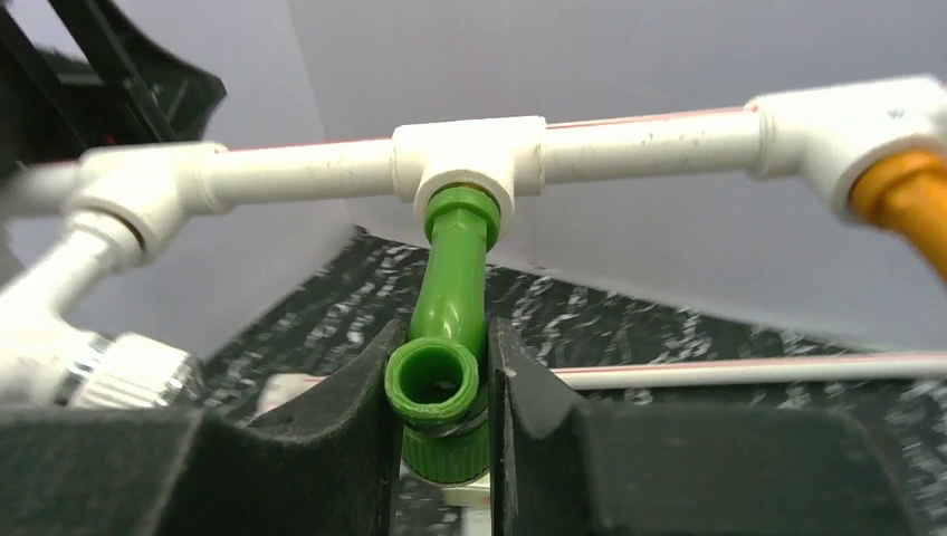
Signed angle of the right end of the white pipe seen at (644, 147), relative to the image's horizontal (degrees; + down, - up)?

-5

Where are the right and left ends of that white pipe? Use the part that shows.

(759, 137) and (543, 157)

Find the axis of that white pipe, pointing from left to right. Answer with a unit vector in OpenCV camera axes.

x=0.99, y=-0.07, z=-0.10

